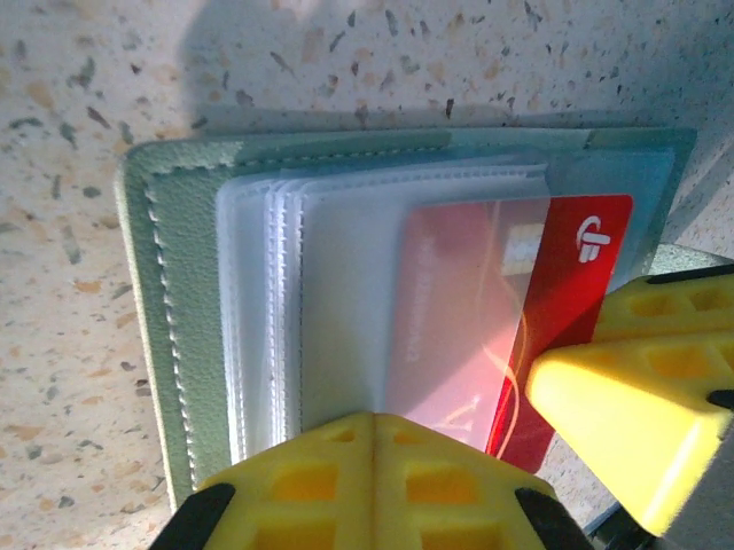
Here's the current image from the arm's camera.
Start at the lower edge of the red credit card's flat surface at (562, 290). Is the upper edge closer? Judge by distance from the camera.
yep
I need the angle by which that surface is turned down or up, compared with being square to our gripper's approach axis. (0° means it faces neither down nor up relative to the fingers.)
down by 2 degrees
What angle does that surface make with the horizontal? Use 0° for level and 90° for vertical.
19 degrees
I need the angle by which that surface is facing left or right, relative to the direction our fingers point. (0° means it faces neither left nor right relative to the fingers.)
right by 16 degrees
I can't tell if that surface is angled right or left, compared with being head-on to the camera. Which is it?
right
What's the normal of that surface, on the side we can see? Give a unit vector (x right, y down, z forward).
(0.25, 0.46, -0.85)
